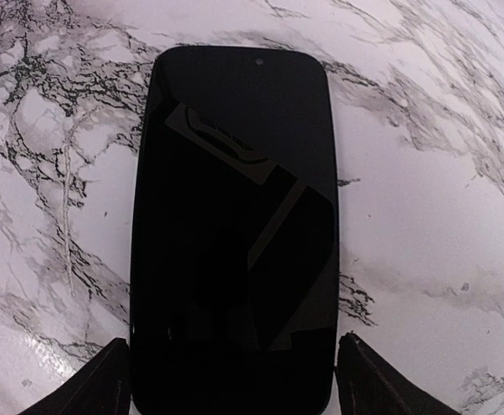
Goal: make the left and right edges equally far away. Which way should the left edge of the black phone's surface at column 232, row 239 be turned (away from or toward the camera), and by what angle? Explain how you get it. Normal (right, down, forward): [0.10, -0.17, -0.98]
Result: Turn it away from the camera by 2 degrees.
